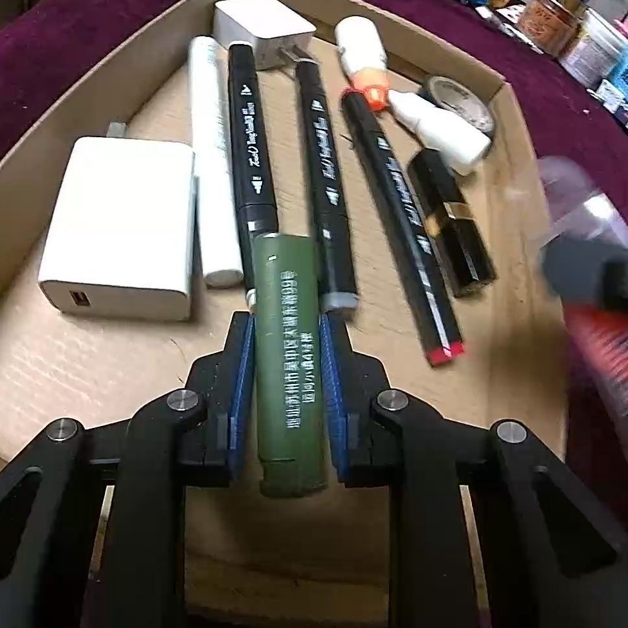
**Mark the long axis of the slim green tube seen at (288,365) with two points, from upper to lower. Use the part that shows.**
(283,232) and (293,497)

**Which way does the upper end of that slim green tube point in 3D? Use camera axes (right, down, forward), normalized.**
(-0.06, -0.96, 0.27)

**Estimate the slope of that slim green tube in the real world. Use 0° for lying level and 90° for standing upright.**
4 degrees

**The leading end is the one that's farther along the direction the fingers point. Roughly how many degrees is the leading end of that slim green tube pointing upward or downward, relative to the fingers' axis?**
46 degrees upward

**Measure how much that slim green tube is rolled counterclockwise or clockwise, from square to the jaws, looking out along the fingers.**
2 degrees counterclockwise

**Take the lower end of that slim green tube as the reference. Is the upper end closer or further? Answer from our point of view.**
further

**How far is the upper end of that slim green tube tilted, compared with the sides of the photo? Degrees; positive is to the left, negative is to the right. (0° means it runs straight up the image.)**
2

